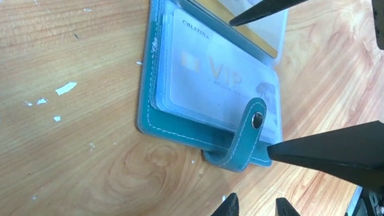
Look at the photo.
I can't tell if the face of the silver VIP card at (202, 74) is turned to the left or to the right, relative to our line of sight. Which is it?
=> Right.
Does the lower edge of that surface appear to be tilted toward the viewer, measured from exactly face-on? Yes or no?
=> Yes.
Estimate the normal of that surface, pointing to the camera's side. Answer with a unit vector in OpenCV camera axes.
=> (0.63, -0.24, -0.74)
